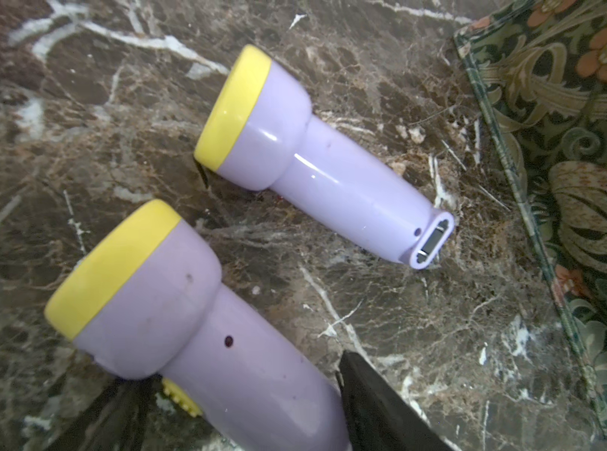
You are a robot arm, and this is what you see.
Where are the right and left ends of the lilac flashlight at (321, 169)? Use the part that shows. (439, 253) and (218, 96)
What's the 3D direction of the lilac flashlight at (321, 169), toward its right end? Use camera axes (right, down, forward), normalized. (0.75, 0.43, 0.51)
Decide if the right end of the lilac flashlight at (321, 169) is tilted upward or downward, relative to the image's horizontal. Downward
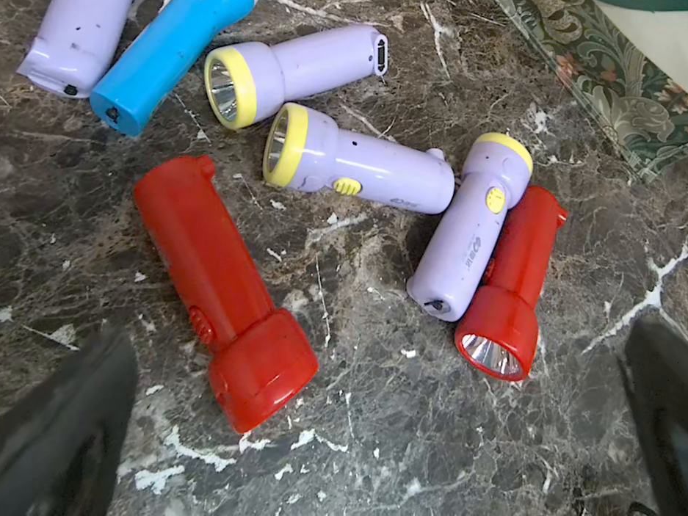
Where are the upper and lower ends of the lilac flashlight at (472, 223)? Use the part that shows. (511, 137) and (431, 315)
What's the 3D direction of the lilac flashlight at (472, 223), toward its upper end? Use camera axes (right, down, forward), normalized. (0.53, -0.79, 0.32)
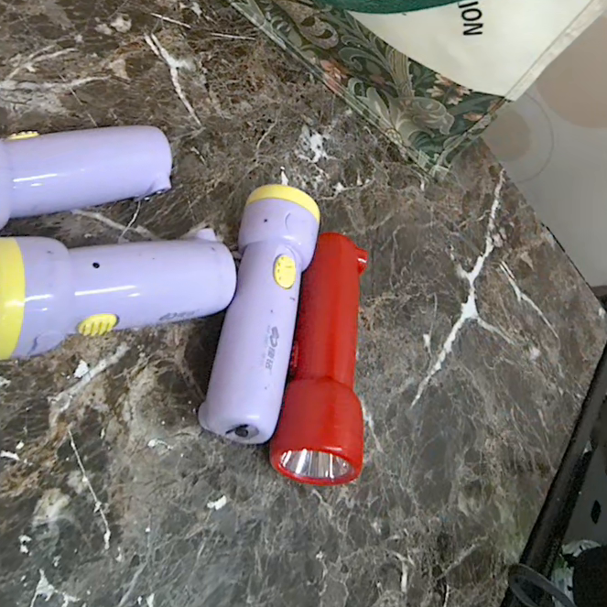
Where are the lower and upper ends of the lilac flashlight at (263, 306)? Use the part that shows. (236, 442) and (287, 186)
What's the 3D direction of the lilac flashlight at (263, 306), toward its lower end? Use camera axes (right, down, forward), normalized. (-0.16, 0.89, -0.43)
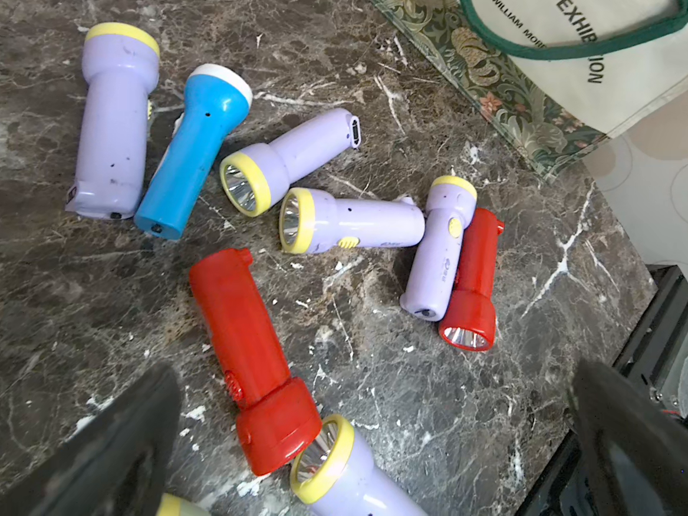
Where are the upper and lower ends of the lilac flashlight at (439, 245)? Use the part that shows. (459, 177) and (419, 317)
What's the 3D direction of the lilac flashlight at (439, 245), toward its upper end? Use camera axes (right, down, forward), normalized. (0.39, -0.87, 0.32)
